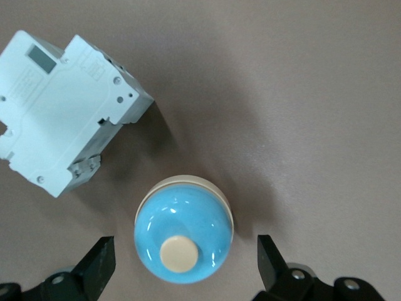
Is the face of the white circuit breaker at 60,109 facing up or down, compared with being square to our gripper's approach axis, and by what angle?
down by 1°
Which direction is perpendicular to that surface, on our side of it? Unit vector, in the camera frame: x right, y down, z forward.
[-0.02, 0.12, -0.99]
